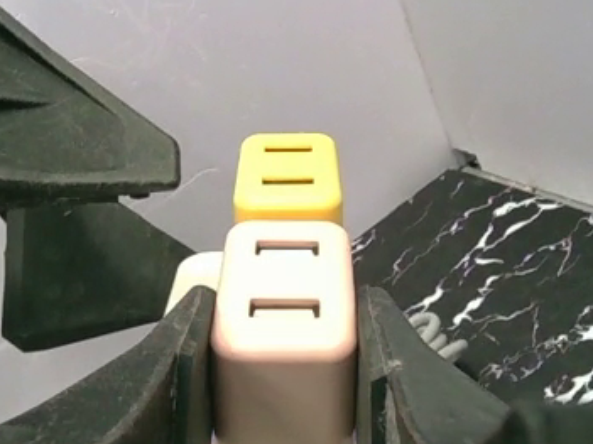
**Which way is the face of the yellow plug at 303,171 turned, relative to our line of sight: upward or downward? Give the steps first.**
Normal (right, down, forward): x=-0.07, y=-0.76, z=-0.64
Result: upward

